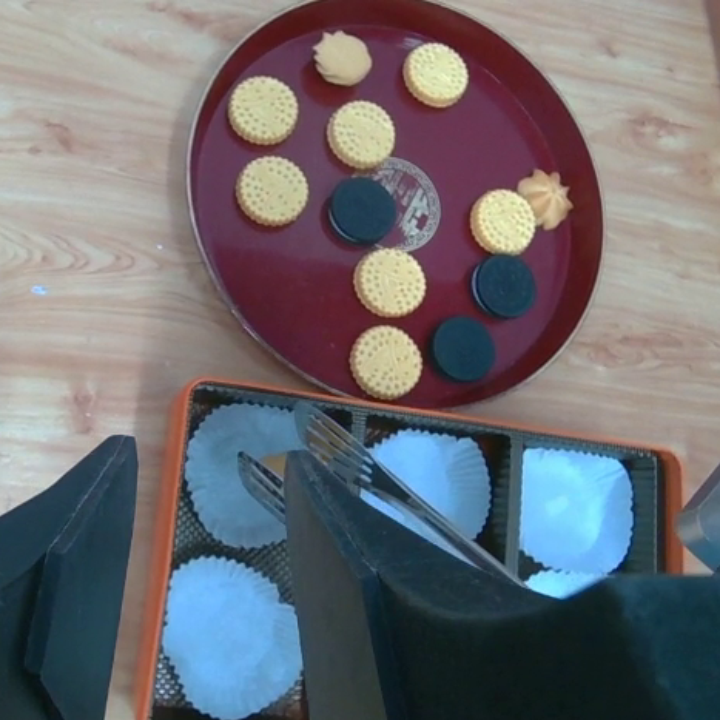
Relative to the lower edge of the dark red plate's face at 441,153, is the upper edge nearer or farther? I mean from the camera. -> farther
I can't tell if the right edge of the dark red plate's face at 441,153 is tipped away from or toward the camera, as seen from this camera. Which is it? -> away
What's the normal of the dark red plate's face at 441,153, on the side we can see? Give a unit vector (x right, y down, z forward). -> [0.37, -0.18, -0.91]
